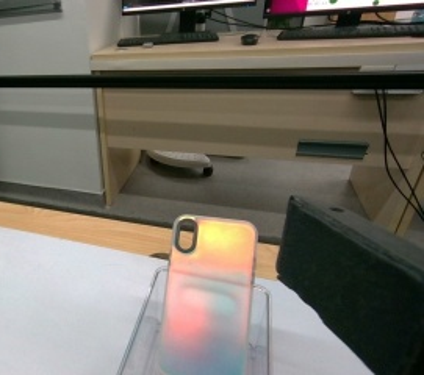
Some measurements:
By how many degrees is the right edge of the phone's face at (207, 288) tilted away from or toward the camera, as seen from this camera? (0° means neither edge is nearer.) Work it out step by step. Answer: Normal (right, down, forward): [0.00, -0.27, -0.96]
Result: 0°
